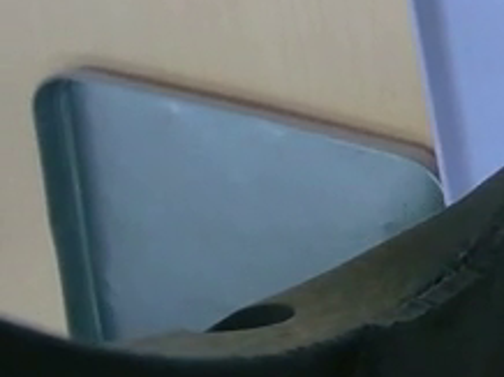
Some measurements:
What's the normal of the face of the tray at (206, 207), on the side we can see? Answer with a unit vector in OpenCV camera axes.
[-0.56, 0.50, -0.66]
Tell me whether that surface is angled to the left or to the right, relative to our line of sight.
To the left
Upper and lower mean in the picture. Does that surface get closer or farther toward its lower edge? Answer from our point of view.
Farther
